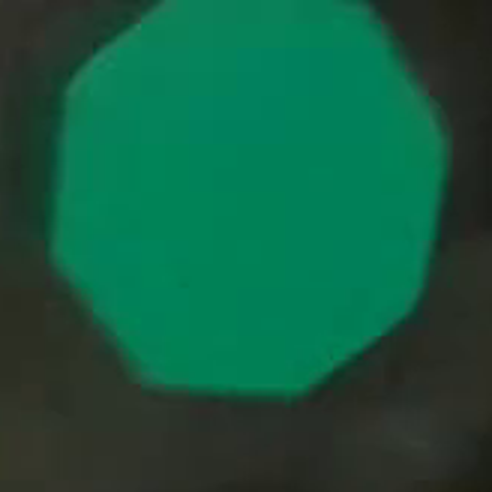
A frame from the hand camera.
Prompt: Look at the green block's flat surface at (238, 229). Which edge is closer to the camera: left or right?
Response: Left.

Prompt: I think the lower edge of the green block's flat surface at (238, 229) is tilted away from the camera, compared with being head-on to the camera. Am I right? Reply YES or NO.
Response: YES

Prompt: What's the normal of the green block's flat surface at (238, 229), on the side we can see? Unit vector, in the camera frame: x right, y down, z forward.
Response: [0.20, 0.26, -0.95]

